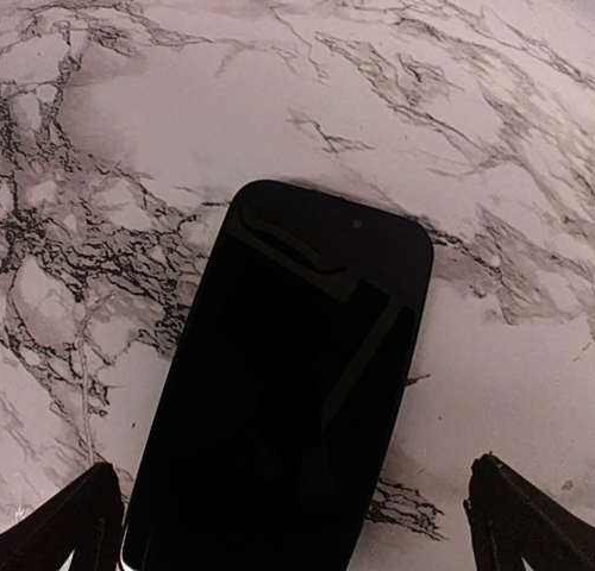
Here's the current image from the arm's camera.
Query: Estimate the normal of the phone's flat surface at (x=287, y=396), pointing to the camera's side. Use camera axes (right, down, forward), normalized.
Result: [0.02, -0.27, -0.96]
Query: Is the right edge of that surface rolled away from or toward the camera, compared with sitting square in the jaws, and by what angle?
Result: 1 degree away
